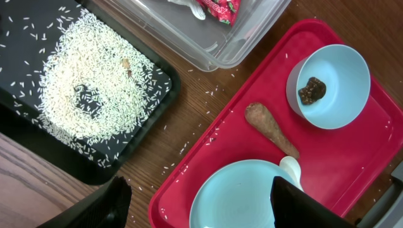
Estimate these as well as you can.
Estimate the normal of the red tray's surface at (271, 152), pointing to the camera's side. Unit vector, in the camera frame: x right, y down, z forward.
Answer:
(0.16, 0.13, -0.98)
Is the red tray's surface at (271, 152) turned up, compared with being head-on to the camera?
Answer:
no
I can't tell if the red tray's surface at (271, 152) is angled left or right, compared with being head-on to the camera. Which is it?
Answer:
right
